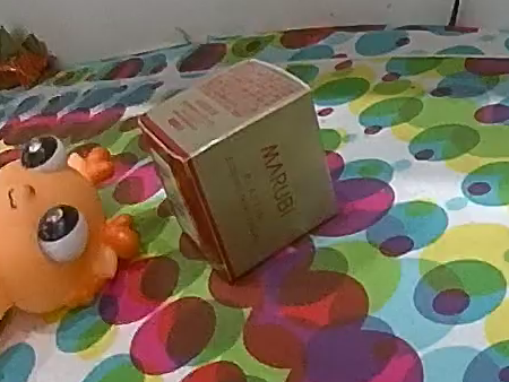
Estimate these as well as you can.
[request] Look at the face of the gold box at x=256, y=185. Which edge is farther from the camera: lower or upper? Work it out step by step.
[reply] Normal (right, down, forward): x=0.46, y=0.34, z=-0.82
Result: lower
